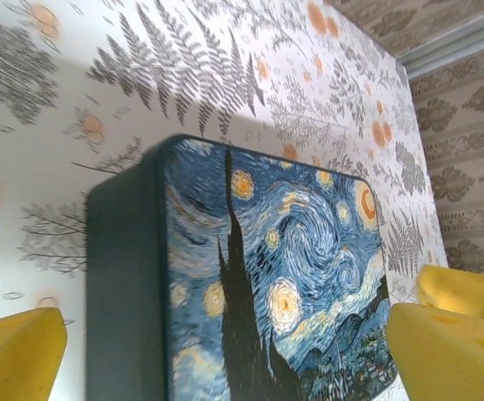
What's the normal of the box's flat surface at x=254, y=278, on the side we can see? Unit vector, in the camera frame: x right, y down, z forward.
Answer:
(0.71, -0.17, -0.68)
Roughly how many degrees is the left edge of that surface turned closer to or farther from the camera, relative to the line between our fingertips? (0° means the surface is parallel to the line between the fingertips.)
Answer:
43° closer
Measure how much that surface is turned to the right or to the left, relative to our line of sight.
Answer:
48° right
